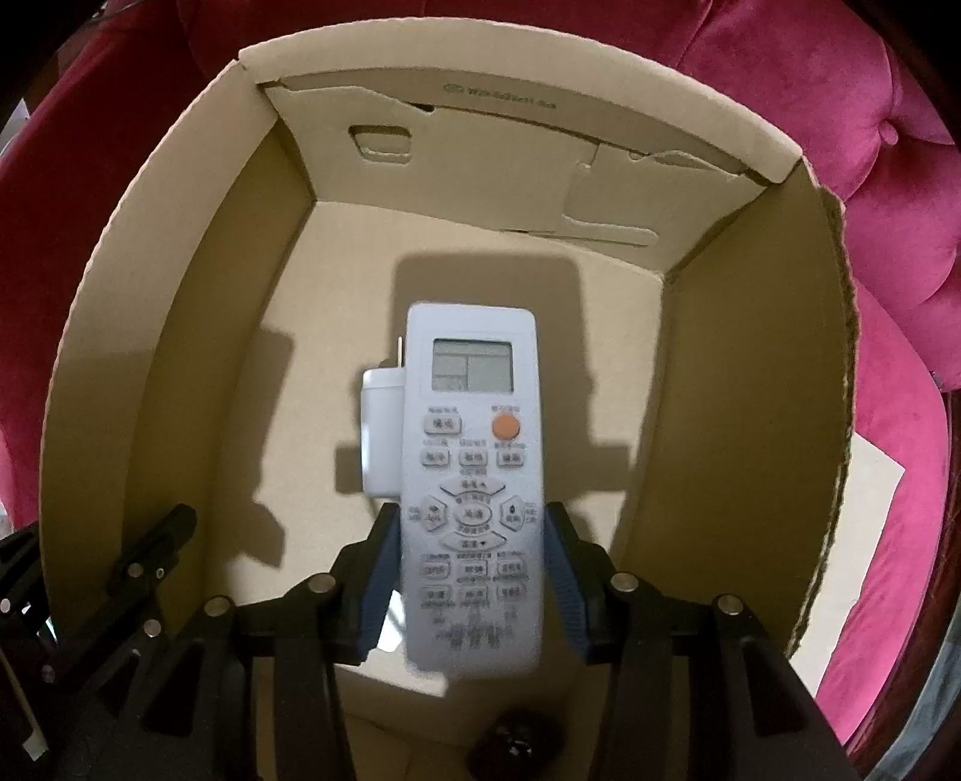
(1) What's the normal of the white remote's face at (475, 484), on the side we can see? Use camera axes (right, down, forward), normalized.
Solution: (0.12, -0.28, -0.95)
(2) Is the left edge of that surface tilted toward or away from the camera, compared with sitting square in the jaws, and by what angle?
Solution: 6 degrees toward
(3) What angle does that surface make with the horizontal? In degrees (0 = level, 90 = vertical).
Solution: 9 degrees
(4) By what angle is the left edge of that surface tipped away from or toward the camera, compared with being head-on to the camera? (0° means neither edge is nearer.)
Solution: 6 degrees toward
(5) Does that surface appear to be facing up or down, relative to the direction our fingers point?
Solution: up
